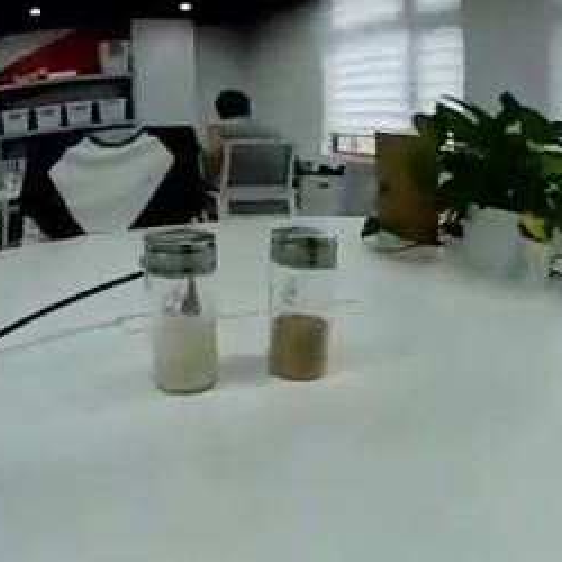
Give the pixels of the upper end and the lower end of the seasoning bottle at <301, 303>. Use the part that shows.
<306, 228> and <294, 379>
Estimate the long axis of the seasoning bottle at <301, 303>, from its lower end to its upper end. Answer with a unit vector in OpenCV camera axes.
[0.07, -0.96, -0.26]
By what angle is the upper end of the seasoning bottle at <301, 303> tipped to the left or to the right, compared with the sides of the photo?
5 degrees right.
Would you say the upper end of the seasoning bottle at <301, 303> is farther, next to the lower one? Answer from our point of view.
No.
